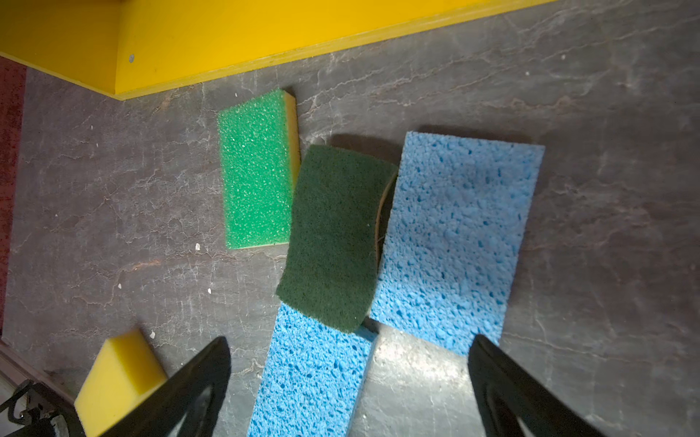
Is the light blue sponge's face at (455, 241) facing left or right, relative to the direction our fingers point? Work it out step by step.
Normal (right, down, forward): [-0.36, -0.02, -0.93]
Fingers: [-0.03, -0.47, 0.88]
Result: left
